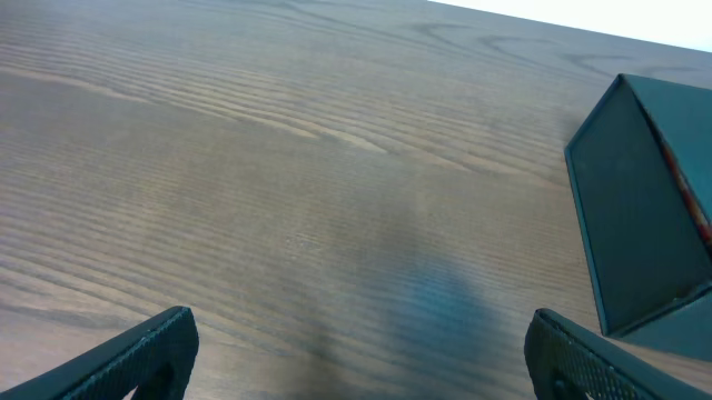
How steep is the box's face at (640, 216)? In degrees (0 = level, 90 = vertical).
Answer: 90 degrees.
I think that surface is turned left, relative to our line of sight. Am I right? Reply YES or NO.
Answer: YES
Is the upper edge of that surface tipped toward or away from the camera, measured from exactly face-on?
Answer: Away.
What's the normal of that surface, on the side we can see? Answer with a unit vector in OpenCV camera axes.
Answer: (-0.97, -0.22, 0.07)
